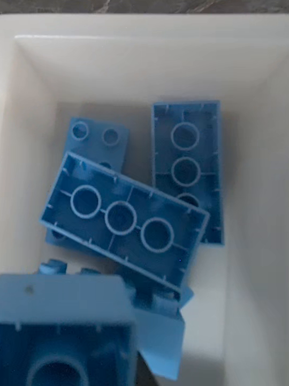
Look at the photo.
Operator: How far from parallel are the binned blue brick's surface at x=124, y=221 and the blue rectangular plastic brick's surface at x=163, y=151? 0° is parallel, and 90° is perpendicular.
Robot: 12°
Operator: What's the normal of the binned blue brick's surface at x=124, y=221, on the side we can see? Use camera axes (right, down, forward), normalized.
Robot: [0.01, -0.14, -0.99]
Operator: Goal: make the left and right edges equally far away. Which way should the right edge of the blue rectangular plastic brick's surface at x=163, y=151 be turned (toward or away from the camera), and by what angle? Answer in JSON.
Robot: {"turn": "away", "degrees": 3}
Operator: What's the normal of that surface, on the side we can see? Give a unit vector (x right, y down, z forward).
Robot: [-0.10, 0.04, -0.99]
